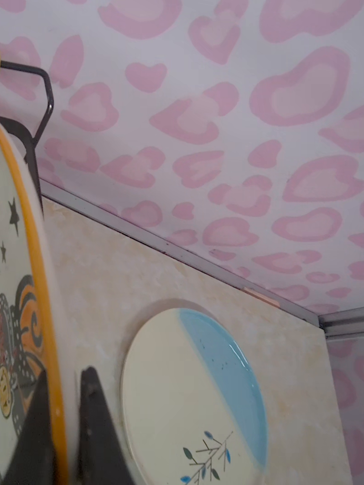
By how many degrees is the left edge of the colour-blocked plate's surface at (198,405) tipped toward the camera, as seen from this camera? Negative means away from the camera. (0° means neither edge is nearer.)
41

